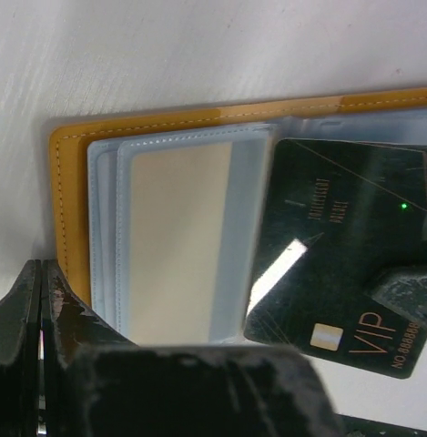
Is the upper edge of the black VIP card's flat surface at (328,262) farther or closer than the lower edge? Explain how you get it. Normal (right, down, forward): (-0.12, 0.30, -0.95)
Result: Closer
